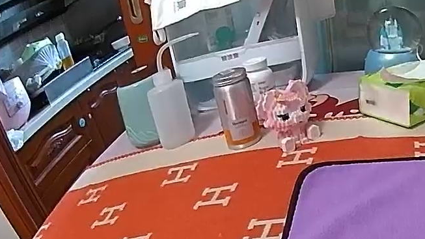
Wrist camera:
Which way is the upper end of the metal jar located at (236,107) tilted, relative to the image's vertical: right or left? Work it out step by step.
Ends: upper (228,69); lower (245,146)
Result: left
